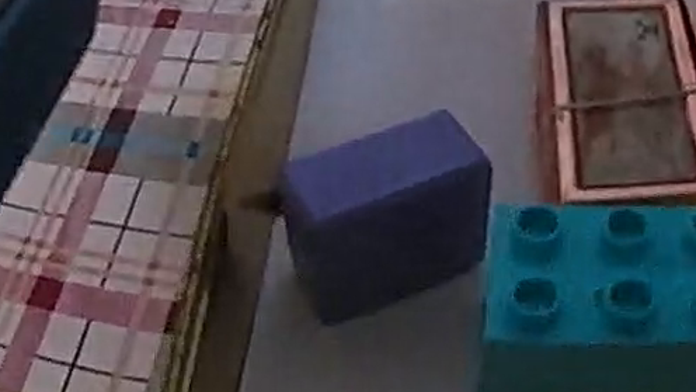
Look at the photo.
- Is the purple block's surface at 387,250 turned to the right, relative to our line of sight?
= Yes.
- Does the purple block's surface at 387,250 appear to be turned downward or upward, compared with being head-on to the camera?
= Downward.
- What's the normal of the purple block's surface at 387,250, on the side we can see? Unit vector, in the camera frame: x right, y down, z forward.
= (0.35, 0.71, -0.61)
